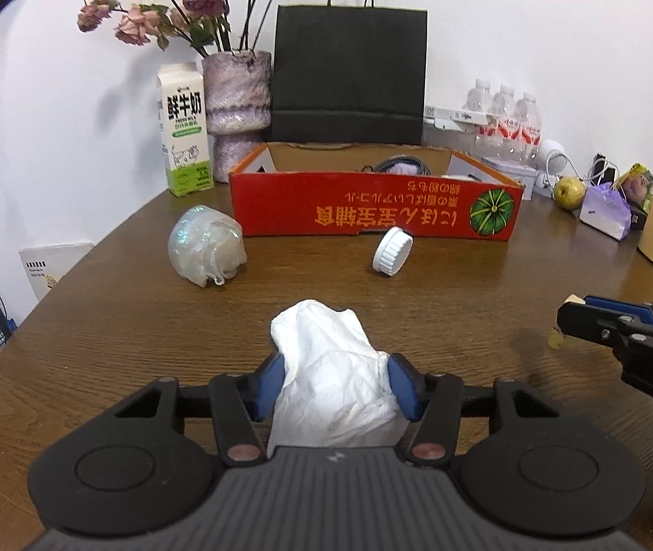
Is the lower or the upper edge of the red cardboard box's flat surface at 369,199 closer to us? the upper edge
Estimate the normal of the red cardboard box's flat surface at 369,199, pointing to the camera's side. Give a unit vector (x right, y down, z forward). x=0.02, y=0.56, z=-0.83
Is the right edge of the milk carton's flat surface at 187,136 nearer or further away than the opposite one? further away
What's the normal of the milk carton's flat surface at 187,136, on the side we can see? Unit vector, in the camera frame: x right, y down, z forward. x=0.60, y=0.41, z=-0.69
